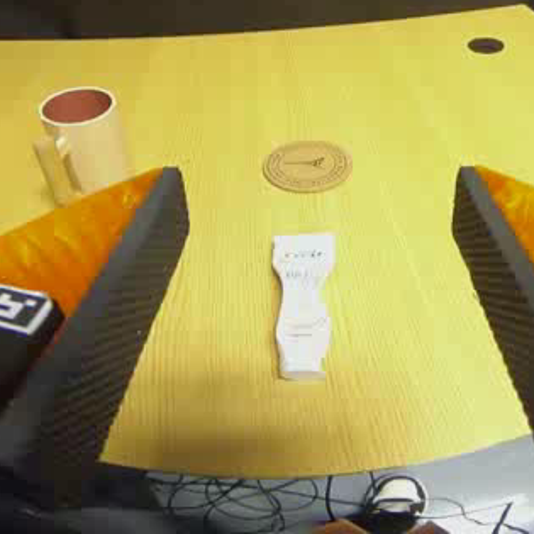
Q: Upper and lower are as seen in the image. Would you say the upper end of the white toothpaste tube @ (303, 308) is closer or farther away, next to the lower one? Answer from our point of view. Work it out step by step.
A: Ends: upper (303, 233); lower (302, 382)
Axis, lower to upper (right, down, forward): (0.06, -0.76, 0.65)
Result: farther away
